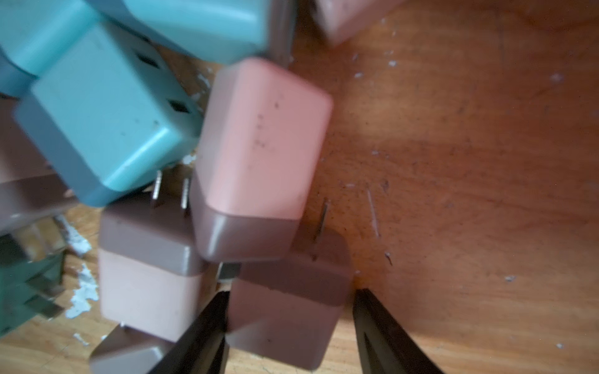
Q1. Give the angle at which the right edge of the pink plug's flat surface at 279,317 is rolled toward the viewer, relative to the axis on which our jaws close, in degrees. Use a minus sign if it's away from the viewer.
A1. 4

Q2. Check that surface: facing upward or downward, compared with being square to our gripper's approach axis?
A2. upward

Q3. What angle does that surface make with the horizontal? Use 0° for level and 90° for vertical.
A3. 2 deg

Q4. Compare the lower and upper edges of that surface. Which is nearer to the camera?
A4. the upper edge

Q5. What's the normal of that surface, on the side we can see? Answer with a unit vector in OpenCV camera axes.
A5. x=-0.05, y=0.22, z=-0.97

